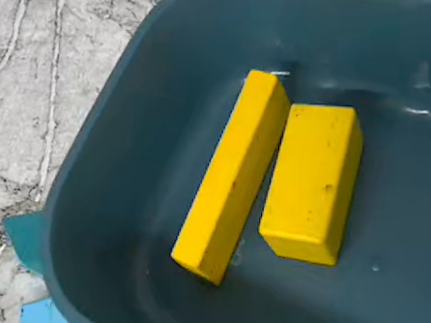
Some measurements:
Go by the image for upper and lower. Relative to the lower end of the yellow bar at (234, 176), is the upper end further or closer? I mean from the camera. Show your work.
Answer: Ends: upper (277, 77); lower (192, 273)
Axis, lower to upper (right, down, forward): x=0.41, y=-0.87, z=0.29
Result: further
